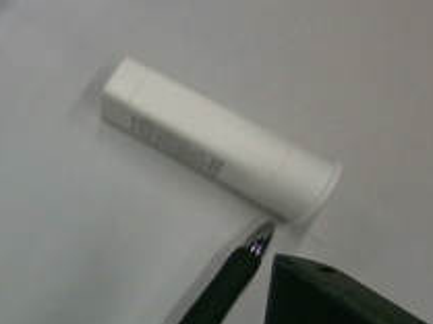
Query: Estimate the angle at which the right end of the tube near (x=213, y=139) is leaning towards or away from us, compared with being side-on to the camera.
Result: 0 degrees
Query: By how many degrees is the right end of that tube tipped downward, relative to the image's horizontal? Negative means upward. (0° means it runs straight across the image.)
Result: 32
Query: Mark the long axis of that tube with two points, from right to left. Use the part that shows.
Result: (x=322, y=208) and (x=110, y=76)
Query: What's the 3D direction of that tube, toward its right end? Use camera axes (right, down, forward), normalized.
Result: x=0.83, y=0.55, z=0.04
